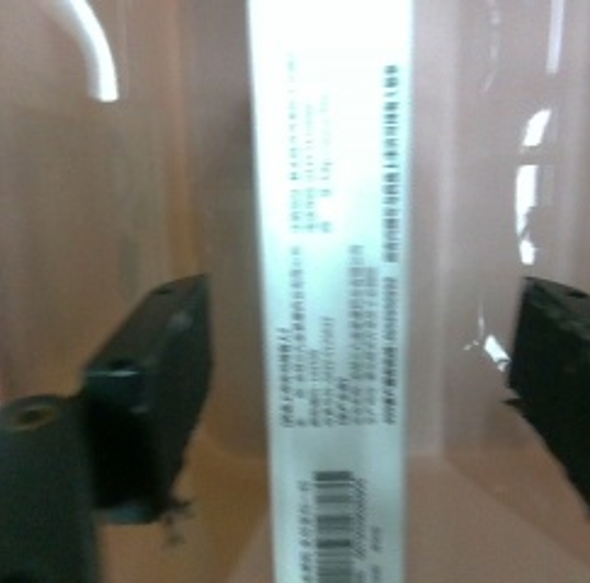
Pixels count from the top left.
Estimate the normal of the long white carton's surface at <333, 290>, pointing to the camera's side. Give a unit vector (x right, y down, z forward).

(0.00, 0.22, -0.98)

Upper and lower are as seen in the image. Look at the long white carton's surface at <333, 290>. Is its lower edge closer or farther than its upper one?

farther

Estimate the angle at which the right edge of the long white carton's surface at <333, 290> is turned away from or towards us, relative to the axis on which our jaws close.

1 deg away from us

